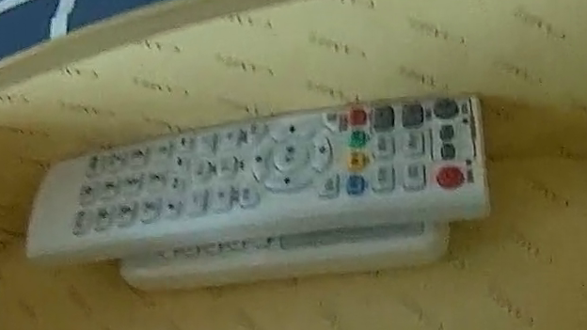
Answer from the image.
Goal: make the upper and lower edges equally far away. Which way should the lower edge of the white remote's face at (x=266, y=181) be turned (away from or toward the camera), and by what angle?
Turn it away from the camera by 31°

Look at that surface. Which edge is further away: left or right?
Left

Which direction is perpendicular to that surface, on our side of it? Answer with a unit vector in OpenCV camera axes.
x=-0.30, y=-0.51, z=-0.81

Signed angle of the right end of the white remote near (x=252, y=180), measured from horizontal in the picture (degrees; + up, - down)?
9

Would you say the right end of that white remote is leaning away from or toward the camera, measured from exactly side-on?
Toward

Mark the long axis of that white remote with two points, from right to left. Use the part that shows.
(x=484, y=151) and (x=23, y=228)

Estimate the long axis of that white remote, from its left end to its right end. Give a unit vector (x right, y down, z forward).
x=0.95, y=-0.15, z=-0.26

